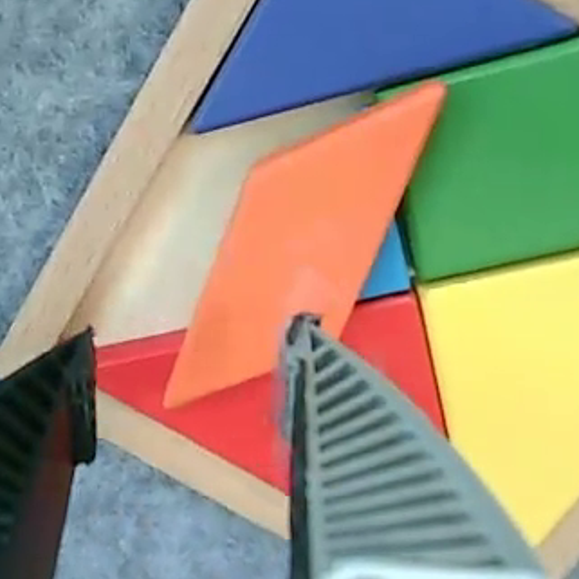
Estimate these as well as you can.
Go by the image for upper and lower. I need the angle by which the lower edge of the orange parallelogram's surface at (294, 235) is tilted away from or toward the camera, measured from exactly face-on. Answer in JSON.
{"direction": "away", "degrees": 18}
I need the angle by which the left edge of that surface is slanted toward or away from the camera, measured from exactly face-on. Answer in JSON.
{"direction": "toward", "degrees": 3}
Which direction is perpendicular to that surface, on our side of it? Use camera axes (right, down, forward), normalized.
x=0.04, y=0.37, z=-0.93
